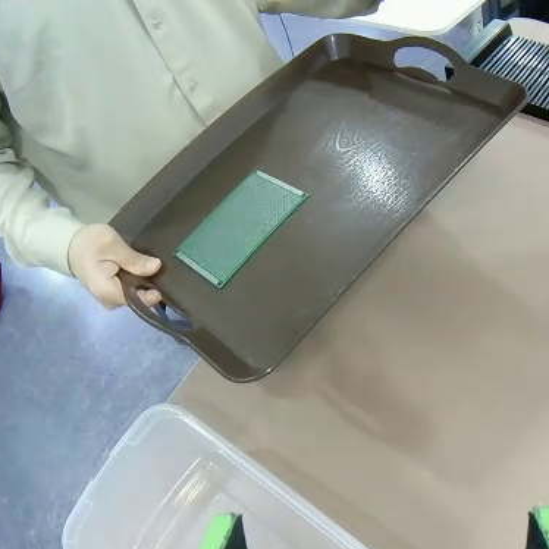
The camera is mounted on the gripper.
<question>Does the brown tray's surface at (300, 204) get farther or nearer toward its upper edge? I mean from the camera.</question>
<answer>farther</answer>
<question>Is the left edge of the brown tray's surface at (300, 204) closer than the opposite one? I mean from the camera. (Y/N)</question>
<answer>N</answer>
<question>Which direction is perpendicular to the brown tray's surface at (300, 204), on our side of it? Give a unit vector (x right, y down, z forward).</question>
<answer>x=-0.36, y=-0.53, z=-0.77</answer>
